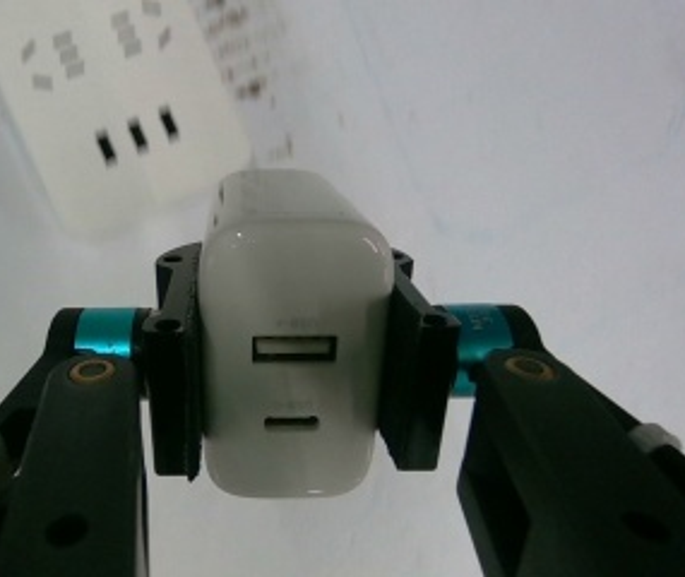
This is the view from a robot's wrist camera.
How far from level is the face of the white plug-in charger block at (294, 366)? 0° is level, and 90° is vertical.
20°
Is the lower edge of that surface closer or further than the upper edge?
further
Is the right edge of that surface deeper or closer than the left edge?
deeper
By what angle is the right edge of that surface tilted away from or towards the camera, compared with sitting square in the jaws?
away from the camera by 1°
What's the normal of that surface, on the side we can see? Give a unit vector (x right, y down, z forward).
x=0.22, y=0.29, z=-0.93
